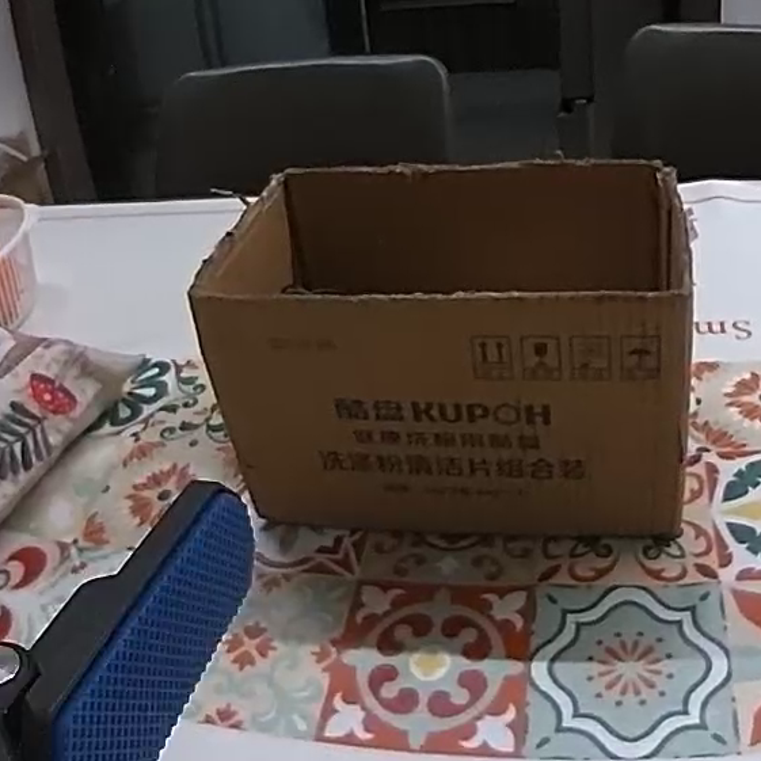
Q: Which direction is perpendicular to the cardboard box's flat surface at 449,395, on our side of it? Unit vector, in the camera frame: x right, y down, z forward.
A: [-0.24, 0.60, -0.76]
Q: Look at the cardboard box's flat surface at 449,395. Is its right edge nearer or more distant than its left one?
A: Nearer.
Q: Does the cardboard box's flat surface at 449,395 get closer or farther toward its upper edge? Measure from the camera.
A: Closer.
